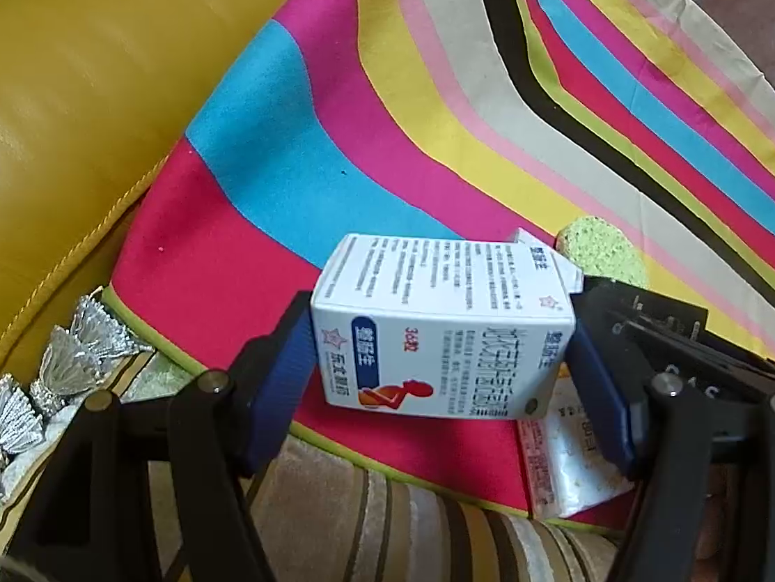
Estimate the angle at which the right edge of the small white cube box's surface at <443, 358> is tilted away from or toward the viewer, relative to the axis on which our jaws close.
Toward by 3°
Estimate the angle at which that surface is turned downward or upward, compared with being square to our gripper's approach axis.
Down by 5°
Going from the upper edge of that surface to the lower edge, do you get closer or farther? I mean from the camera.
Farther
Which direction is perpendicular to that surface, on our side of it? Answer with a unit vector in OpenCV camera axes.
(-0.15, 0.56, -0.81)
